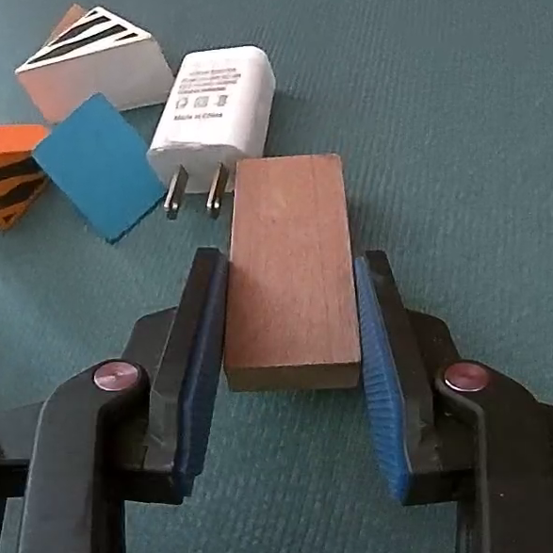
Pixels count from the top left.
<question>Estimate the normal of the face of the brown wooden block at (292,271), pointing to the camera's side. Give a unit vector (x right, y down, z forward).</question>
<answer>(-0.13, -0.47, -0.87)</answer>
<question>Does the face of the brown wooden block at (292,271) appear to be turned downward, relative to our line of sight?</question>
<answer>no</answer>
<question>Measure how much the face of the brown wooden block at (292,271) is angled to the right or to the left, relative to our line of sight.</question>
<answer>to the left by 7°</answer>
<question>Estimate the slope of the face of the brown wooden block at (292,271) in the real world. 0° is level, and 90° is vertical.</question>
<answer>7°</answer>
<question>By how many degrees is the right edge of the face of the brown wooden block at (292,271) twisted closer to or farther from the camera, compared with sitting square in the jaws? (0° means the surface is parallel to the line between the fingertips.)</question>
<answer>closer to the camera by 7°</answer>
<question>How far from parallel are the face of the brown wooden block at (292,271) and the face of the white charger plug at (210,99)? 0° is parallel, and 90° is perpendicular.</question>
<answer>7°</answer>
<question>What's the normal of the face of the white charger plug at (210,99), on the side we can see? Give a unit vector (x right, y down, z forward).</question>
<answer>(-0.24, -0.48, -0.85)</answer>
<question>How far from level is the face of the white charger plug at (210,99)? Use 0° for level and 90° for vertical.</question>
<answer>1°</answer>
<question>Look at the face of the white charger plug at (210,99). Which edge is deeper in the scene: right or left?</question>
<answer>the left edge</answer>
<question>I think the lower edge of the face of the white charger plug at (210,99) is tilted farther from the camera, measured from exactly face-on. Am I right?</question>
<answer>no</answer>
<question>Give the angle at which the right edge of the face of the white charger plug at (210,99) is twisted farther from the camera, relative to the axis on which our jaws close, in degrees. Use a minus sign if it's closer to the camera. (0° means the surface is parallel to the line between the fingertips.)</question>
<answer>-13</answer>
